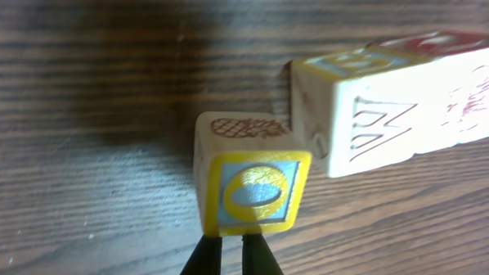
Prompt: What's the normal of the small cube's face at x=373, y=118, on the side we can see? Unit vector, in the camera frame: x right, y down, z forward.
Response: x=0.25, y=0.39, z=-0.88

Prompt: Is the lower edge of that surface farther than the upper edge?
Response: Yes

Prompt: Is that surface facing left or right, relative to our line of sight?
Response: Right

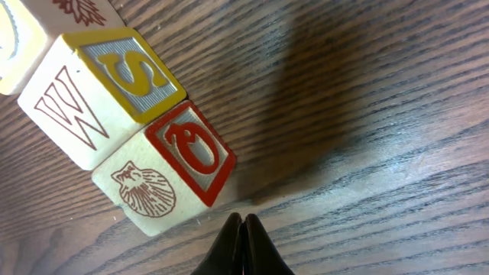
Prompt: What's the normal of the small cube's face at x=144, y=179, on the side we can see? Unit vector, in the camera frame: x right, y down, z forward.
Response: x=-0.24, y=0.44, z=-0.87

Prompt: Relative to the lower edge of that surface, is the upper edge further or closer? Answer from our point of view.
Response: Closer

